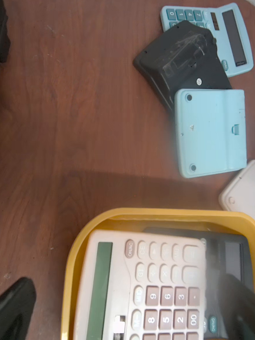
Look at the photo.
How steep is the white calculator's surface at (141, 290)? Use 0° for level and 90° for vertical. 2°
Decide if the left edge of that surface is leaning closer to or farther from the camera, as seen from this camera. Closer
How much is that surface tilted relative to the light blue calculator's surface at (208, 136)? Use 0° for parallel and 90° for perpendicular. 14°
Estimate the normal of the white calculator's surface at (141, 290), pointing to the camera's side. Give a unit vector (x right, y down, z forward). [0.36, -0.19, -0.91]
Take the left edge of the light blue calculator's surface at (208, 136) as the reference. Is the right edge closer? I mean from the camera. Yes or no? No
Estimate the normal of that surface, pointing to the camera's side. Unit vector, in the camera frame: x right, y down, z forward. [0.24, 0.01, -0.97]
